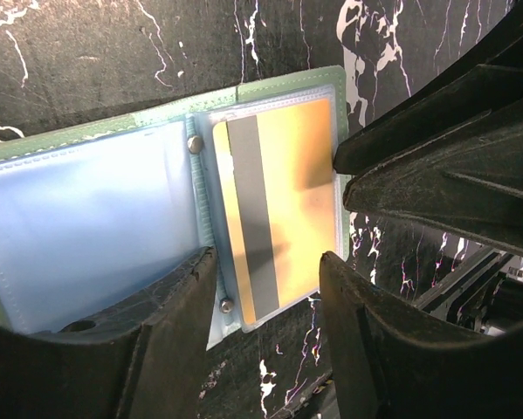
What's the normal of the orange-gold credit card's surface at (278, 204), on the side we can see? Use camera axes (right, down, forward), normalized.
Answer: [0.59, 0.27, -0.76]
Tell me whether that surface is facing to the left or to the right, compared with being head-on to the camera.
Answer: to the right
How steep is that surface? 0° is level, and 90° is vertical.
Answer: 4°
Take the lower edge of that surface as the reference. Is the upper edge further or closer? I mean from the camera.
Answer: closer
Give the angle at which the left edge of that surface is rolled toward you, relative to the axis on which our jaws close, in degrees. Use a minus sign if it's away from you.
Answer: 38
